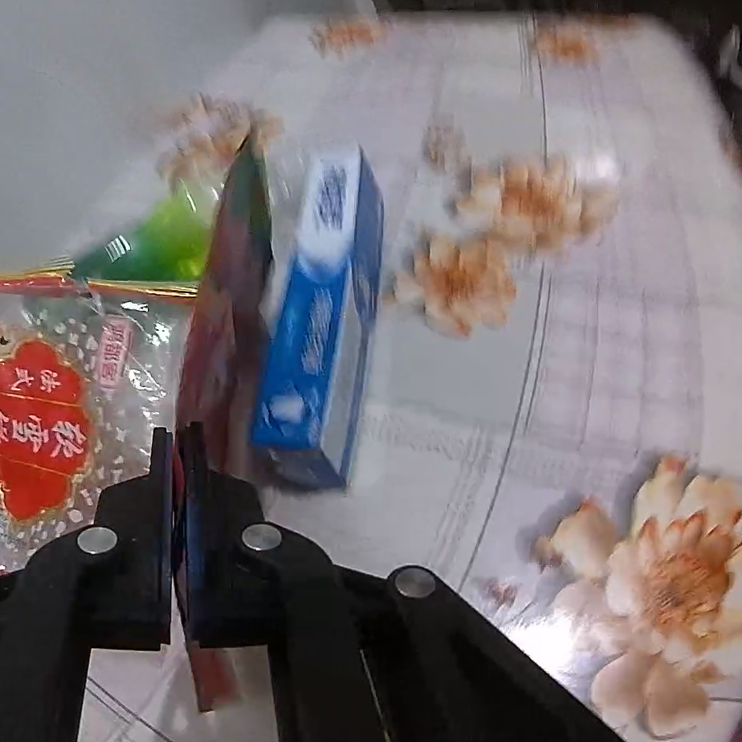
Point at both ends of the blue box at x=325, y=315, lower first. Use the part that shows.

x=291, y=483 and x=348, y=145

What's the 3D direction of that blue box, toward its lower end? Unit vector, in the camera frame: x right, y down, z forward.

x=-0.10, y=0.86, z=-0.51

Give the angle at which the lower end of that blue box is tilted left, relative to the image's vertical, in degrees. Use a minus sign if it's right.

10

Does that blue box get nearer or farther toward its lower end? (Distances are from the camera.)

nearer

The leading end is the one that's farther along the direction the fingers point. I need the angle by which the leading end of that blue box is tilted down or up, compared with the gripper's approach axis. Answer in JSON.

{"direction": "up", "degrees": 43}

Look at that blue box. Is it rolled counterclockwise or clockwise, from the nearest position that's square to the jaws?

clockwise

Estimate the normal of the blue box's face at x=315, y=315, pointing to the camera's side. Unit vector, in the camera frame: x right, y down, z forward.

x=-0.03, y=-0.53, z=-0.85

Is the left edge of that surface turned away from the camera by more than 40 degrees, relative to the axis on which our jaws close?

no

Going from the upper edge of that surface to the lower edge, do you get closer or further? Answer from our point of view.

closer

